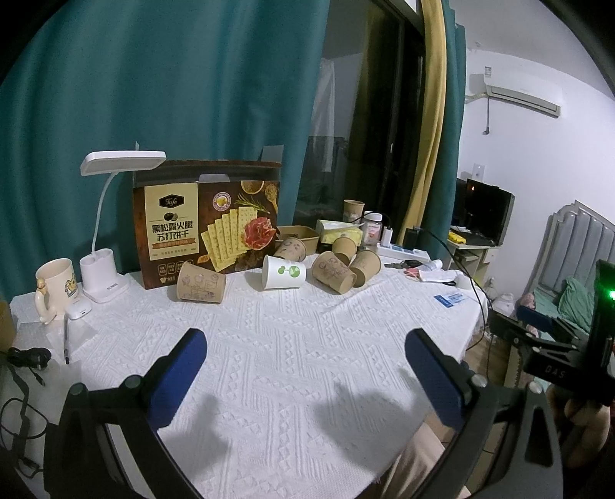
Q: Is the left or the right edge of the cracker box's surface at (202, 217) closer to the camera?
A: Left
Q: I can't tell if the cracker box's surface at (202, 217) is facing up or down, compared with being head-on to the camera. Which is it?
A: Down
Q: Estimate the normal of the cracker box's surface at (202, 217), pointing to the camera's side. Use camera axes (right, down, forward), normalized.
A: x=0.62, y=0.34, z=-0.71
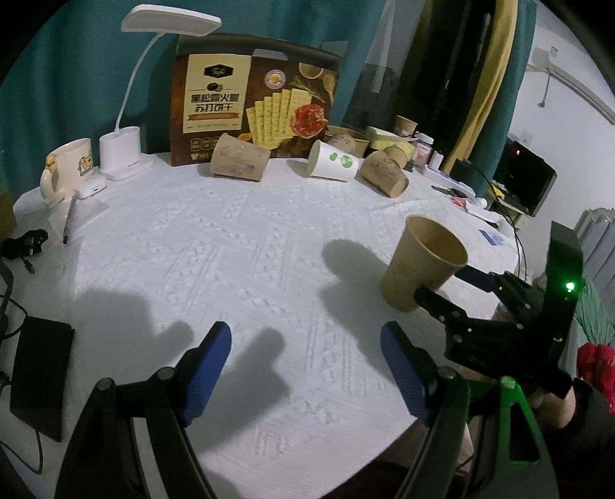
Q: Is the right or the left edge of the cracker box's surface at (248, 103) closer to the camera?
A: Left
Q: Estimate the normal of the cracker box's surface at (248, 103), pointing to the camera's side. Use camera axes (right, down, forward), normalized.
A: x=0.48, y=0.64, z=-0.59
